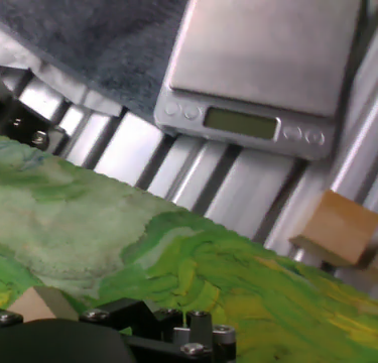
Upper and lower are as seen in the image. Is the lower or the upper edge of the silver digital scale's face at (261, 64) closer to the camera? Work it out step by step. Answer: Normal (right, down, forward): [0.04, -0.24, -0.97]
Result: the lower edge
